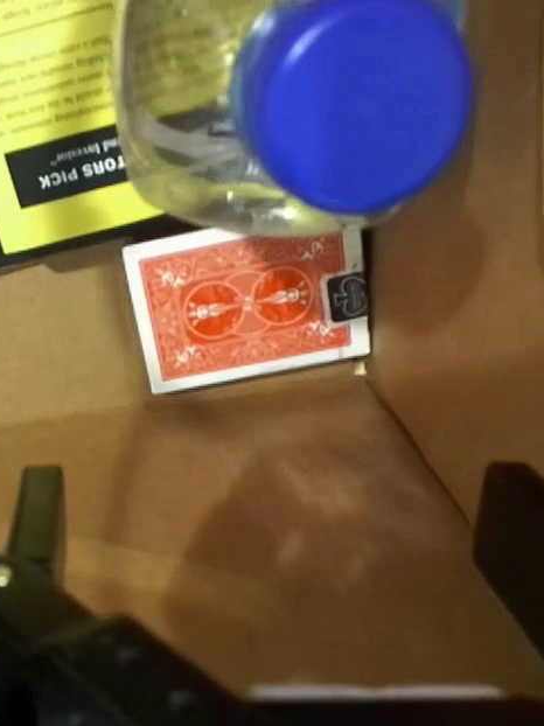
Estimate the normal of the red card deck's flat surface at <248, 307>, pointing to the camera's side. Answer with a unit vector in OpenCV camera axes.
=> (0.19, 0.48, -0.86)
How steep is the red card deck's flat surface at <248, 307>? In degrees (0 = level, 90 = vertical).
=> 5 deg.
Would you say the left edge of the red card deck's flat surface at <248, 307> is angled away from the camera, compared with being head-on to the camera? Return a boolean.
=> False
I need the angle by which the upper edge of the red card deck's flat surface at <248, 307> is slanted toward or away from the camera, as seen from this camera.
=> 25 deg toward.
